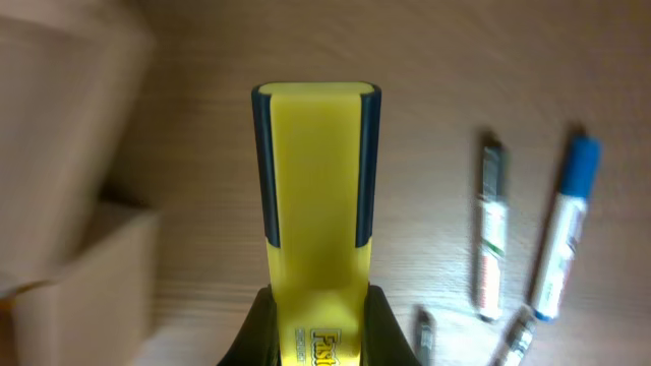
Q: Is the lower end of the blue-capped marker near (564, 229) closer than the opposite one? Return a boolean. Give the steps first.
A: Ends: lower (542, 320); upper (587, 137)
Axis, upper to lower (right, down, forward): x=0.01, y=0.95, z=0.32
Result: False
